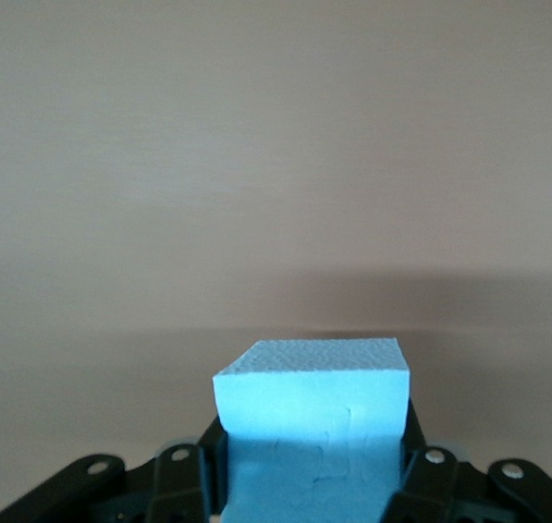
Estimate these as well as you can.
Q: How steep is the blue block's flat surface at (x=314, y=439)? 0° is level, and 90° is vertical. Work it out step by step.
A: Normal (right, down, forward): x=-0.16, y=0.06, z=-0.99
Up: x=-0.13, y=0.08, z=-0.99
Result: 2°
